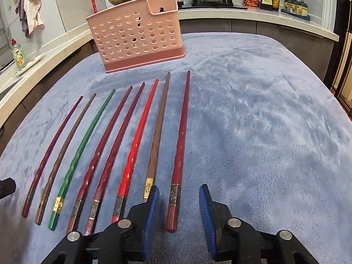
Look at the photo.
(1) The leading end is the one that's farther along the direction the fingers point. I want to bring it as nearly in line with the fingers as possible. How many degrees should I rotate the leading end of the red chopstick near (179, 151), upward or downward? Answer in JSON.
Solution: {"turn": "down", "degrees": 37}
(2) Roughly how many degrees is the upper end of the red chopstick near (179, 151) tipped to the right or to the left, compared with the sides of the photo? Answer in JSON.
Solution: {"direction": "right", "degrees": 7}
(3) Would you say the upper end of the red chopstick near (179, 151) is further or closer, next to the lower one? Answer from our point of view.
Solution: Further
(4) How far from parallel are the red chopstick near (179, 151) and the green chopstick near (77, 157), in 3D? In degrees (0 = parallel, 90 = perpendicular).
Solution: 1 degree
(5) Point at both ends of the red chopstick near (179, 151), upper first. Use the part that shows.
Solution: (189, 70) and (170, 232)
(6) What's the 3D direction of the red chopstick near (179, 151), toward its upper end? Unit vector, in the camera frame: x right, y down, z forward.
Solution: [0.11, -0.72, 0.68]
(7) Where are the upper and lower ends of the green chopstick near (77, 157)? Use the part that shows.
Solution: (114, 88) and (51, 230)
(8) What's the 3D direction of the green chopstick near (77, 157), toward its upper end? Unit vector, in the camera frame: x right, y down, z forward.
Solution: [0.08, -0.72, 0.69]
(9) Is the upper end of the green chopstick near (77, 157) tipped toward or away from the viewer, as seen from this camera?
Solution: Away
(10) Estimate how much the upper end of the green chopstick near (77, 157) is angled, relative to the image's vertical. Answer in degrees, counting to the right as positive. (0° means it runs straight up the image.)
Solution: 24
